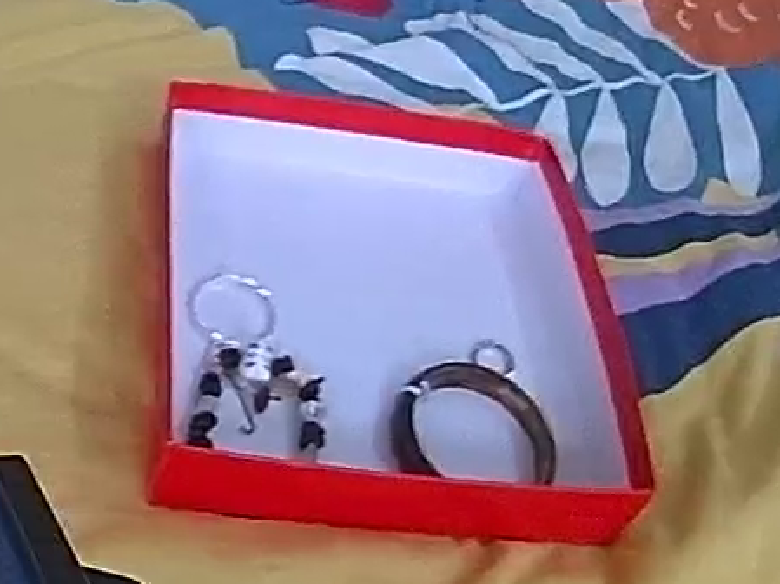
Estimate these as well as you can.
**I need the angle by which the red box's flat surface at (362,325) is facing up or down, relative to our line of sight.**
43 deg up

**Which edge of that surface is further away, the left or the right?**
Right

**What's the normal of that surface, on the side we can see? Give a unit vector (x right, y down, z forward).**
(0.33, -0.67, -0.66)

